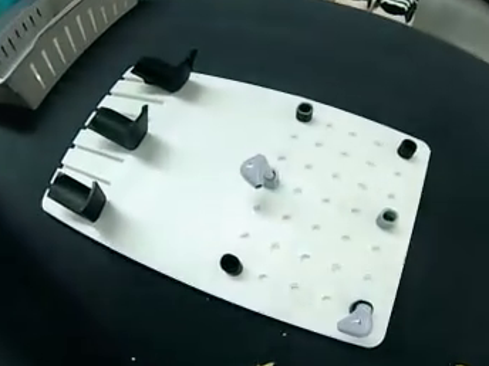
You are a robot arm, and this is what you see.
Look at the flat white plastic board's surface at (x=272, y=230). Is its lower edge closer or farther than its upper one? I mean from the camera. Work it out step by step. Normal (right, down, forward): x=-0.15, y=-0.46, z=-0.88
Result: Closer
